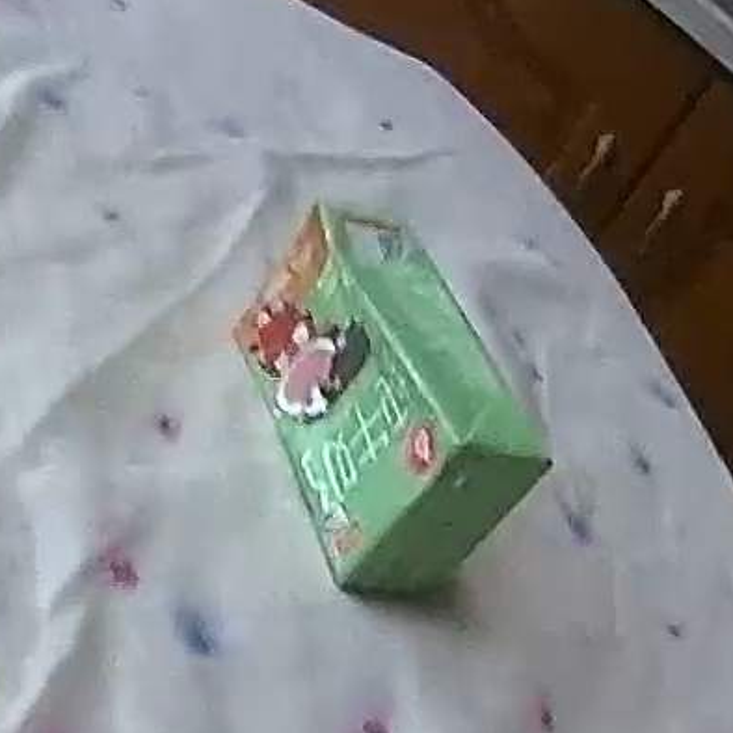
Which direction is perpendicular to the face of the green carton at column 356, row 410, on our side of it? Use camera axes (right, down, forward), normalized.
x=-0.75, y=-0.15, z=-0.65
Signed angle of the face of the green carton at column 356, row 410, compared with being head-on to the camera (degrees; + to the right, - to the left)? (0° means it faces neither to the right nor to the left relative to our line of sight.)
-49
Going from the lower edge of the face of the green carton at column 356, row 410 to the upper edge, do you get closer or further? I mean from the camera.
Further.
